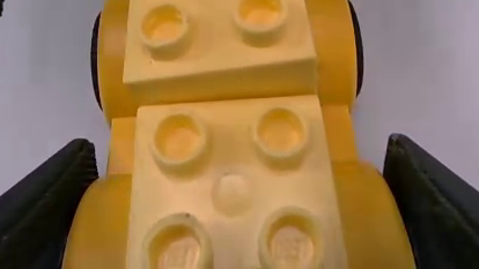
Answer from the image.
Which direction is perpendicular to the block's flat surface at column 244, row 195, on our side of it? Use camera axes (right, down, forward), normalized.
(-0.06, -0.34, -0.94)
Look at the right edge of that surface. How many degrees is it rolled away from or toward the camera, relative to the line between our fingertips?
Toward the camera by 3 degrees.
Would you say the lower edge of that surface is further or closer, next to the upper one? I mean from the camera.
Closer.
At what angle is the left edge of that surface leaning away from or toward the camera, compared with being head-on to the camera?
Away from the camera by 3 degrees.
